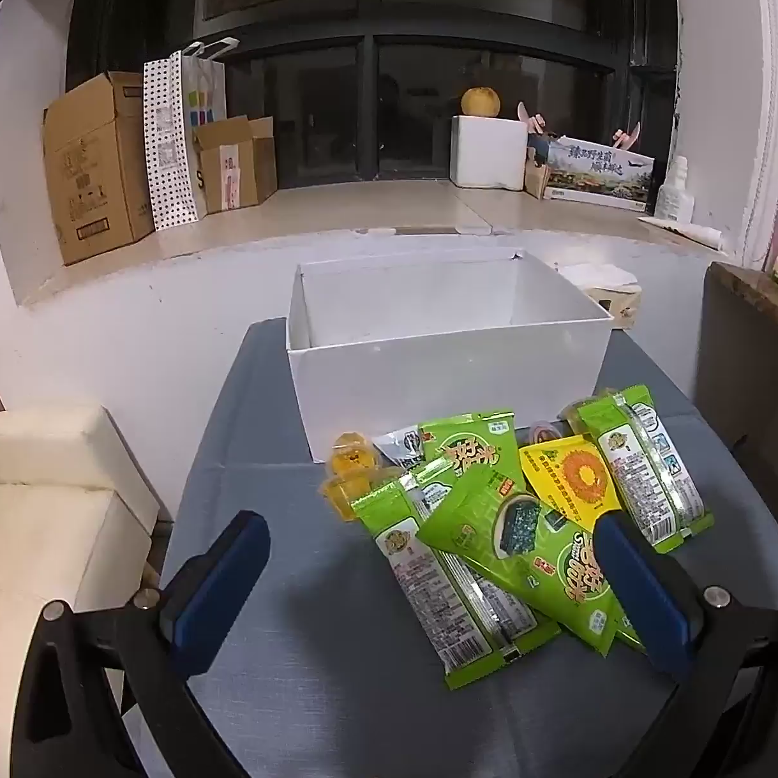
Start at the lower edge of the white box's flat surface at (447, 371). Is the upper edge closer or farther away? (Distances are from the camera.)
Closer.
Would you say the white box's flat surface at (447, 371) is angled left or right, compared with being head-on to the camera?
Right.
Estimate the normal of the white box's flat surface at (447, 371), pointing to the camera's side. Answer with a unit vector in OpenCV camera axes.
[0.18, 0.61, -0.77]
